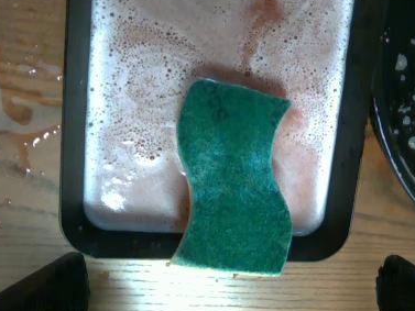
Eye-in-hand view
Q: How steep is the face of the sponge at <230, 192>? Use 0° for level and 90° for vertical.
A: 12°
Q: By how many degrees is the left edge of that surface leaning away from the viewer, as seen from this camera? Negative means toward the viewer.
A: -4
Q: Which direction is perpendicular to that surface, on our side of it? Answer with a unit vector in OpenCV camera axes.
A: x=0.00, y=0.02, z=-1.00
